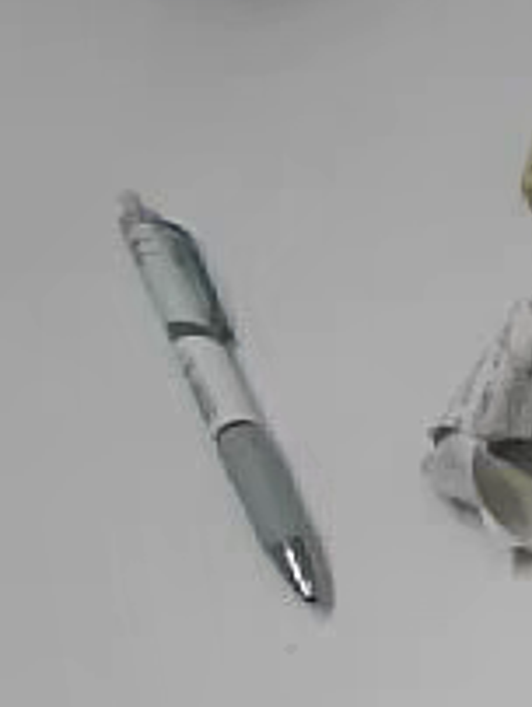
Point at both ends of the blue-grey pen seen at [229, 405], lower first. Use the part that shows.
[316, 606] and [137, 190]

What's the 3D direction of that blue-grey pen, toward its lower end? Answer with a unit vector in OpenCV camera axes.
(0.25, 0.66, -0.71)

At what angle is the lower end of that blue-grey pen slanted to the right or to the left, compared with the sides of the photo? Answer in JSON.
{"direction": "right", "degrees": 23}

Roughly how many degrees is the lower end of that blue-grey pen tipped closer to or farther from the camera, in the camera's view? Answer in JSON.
{"direction": "closer", "degrees": 45}

